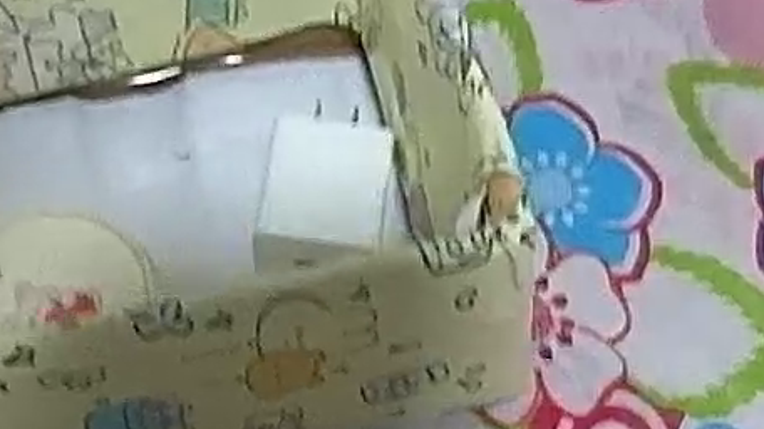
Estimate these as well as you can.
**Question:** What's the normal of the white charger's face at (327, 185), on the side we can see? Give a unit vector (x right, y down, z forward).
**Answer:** [0.05, -0.54, -0.84]

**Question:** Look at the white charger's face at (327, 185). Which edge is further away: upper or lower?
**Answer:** The upper edge.

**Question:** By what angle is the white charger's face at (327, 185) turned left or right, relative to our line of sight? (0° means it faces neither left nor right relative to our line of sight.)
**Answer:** 0°.

